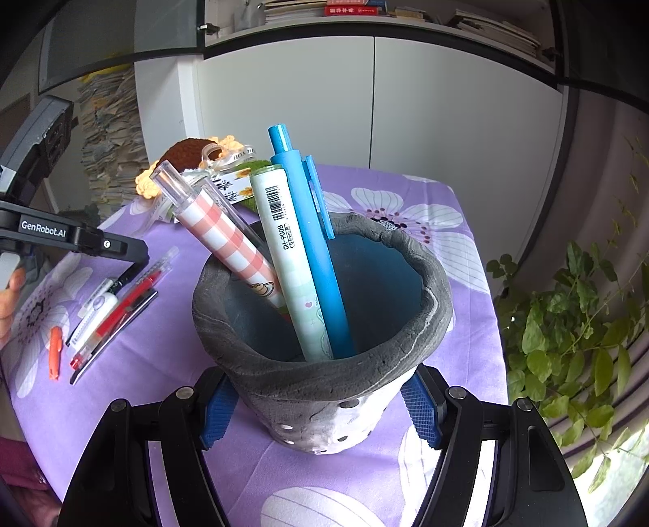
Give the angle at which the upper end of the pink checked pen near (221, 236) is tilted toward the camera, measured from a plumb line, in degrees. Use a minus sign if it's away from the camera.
-5
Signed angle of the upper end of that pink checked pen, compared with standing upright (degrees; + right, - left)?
-26
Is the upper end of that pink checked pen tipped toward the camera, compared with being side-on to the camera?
yes
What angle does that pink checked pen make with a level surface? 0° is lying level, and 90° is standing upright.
63 degrees
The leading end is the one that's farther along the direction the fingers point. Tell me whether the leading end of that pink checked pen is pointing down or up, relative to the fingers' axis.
down
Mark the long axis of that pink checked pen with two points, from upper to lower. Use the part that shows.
(158, 166) and (289, 304)
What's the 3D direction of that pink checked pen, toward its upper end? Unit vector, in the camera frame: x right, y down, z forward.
x=-0.44, y=-0.62, z=-0.65
